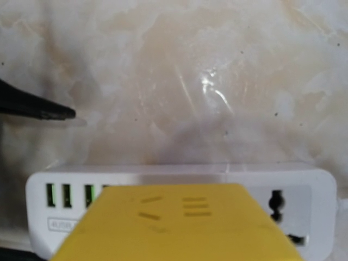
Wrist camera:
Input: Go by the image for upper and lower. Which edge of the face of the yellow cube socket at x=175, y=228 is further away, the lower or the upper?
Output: upper
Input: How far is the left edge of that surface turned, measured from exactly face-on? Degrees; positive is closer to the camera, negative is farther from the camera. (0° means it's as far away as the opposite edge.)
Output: 1
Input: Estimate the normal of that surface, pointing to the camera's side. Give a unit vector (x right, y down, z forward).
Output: [0.00, -0.99, -0.11]
